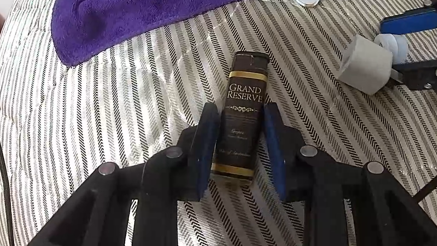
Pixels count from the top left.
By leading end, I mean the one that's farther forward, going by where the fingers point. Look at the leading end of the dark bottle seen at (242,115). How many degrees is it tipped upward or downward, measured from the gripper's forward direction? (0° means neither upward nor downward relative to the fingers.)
44° upward
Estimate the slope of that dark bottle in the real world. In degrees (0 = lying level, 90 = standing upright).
4°
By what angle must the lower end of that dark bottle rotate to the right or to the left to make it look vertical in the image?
turn it 8° to the right
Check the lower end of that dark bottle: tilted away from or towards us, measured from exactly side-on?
towards us
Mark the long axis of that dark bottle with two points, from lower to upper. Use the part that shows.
(232,180) and (251,51)
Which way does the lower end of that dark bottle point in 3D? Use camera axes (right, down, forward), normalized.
[-0.18, 0.96, -0.21]
